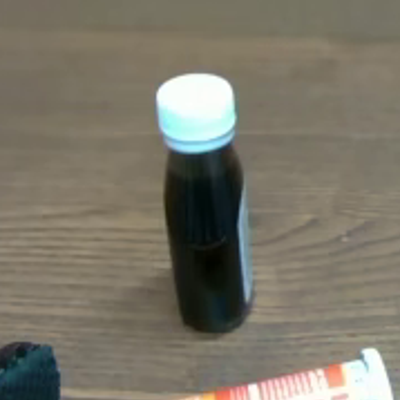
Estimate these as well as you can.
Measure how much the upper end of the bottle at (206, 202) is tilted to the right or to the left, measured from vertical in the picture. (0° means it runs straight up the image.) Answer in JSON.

{"direction": "left", "degrees": 5}

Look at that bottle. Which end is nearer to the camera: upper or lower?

upper

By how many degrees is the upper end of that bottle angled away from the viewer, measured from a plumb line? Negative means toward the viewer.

7

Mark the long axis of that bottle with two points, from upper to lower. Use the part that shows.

(194, 74) and (218, 332)

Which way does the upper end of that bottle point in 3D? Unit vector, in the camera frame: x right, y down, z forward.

(-0.09, -0.88, -0.47)

